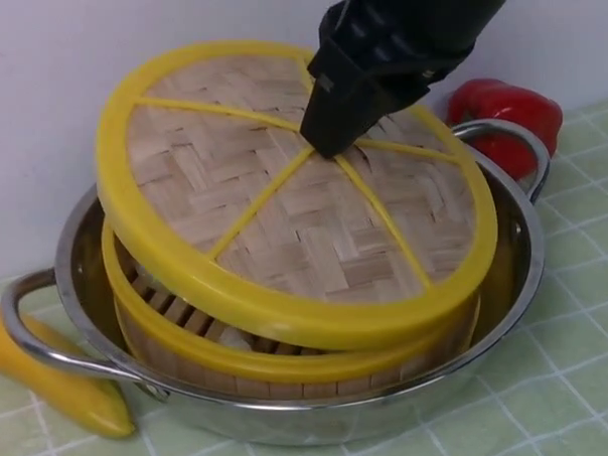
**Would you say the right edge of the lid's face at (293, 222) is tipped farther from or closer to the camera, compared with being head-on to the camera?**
Farther

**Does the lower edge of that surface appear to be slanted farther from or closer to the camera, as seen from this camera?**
Closer

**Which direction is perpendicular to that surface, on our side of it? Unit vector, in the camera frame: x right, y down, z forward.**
x=0.24, y=-0.64, z=-0.73

